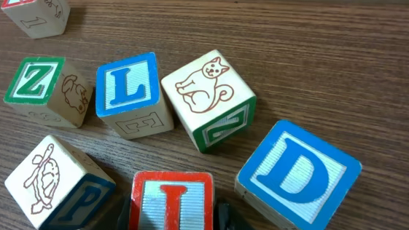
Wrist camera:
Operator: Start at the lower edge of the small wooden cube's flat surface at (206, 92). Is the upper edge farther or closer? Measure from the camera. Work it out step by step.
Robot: Normal (right, down, forward): [-0.10, -0.43, -0.90]
Result: Farther.
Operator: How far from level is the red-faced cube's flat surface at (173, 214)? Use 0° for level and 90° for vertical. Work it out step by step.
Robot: Normal (right, down, forward): [0.01, -0.43, -0.90]
Up: [-0.10, -0.43, -0.90]
Result: 6 degrees.
